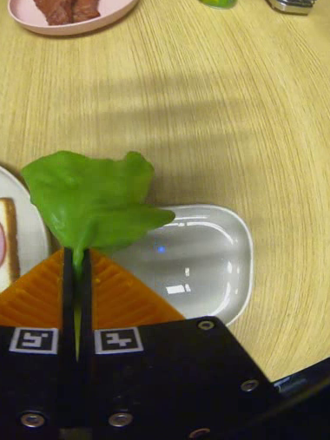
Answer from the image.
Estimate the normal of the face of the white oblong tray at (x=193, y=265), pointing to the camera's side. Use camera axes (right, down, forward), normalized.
(0.06, -0.03, -1.00)
